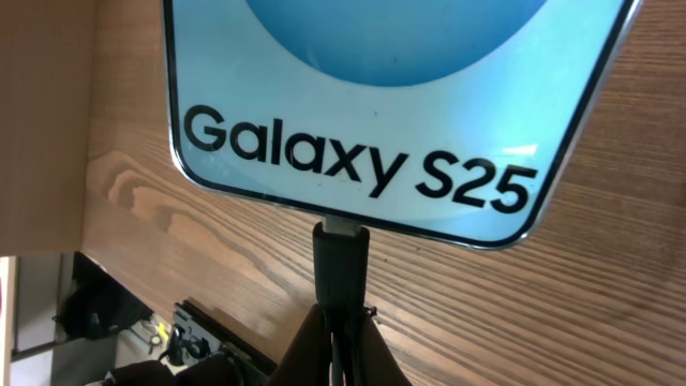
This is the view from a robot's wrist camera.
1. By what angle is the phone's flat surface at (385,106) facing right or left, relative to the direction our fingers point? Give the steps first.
Normal (right, down, forward): [-0.17, 0.34, -0.92]
Fingers: [0.00, -0.42, 0.91]
Result: 10 degrees left
